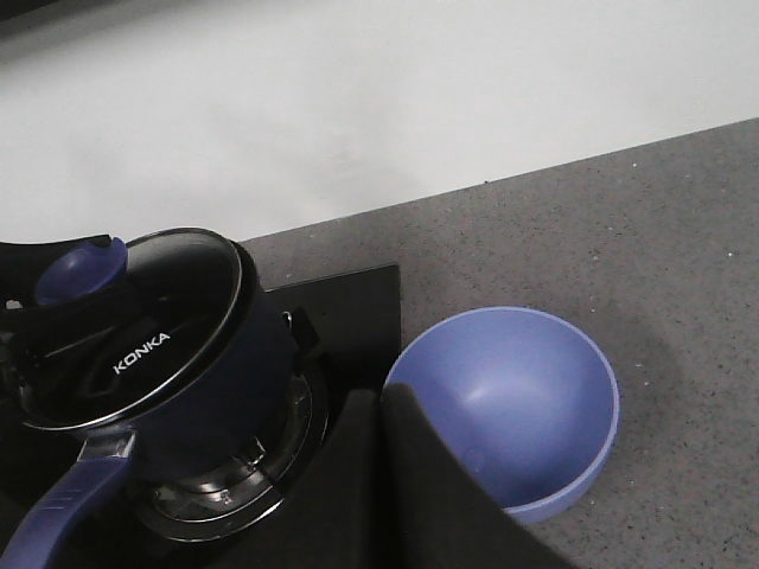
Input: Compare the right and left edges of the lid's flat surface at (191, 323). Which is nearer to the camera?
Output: right
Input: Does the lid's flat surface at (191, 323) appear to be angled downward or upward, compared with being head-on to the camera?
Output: up
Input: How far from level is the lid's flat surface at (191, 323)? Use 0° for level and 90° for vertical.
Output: 2 degrees
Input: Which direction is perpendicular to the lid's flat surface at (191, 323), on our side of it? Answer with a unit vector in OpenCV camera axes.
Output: x=-0.26, y=-0.69, z=-0.68
